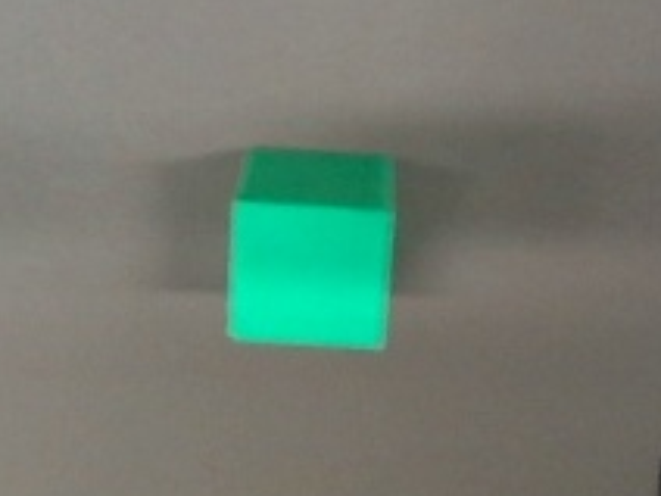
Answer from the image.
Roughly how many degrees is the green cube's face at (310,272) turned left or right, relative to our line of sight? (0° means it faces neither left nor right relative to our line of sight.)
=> Left by 6°
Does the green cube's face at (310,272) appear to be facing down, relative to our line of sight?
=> Yes
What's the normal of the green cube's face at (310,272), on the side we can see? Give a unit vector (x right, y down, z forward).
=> [-0.08, 0.28, -0.96]
